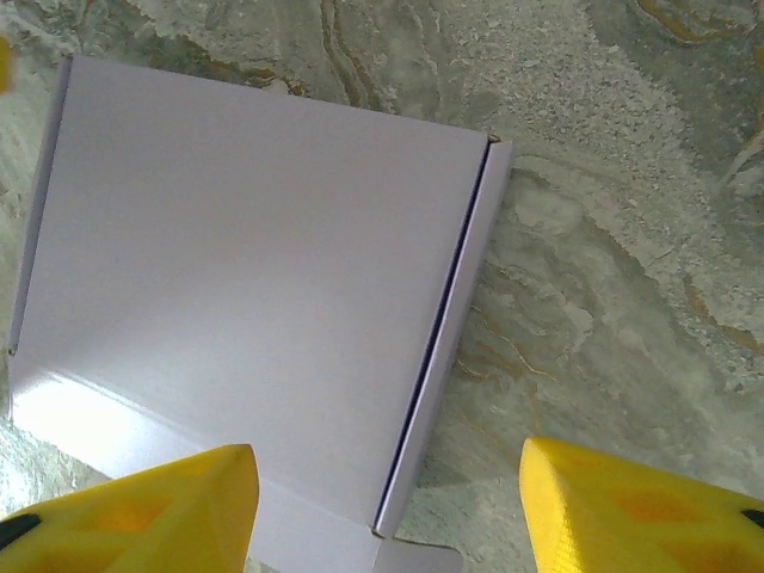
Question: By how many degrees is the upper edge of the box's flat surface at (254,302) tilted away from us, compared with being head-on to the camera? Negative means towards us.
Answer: -3

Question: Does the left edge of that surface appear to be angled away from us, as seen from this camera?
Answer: Yes.

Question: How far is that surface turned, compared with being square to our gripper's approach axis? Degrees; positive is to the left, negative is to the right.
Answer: 20

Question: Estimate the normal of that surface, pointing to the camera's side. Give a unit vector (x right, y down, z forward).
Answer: x=-0.32, y=0.01, z=-0.95

